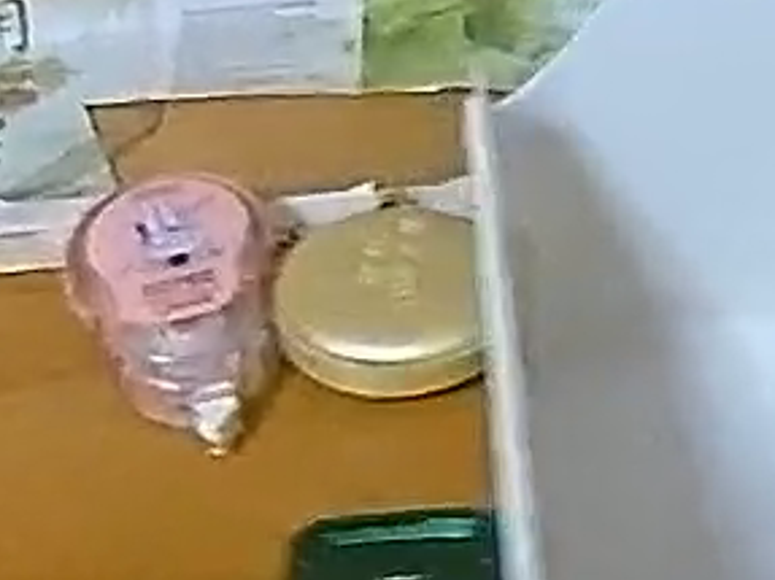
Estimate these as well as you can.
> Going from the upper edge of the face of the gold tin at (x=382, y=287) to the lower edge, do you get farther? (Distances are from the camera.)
no
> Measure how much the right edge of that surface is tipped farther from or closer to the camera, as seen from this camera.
4° closer to the camera
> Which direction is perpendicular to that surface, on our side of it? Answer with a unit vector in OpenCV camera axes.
[-0.05, -0.75, -0.66]
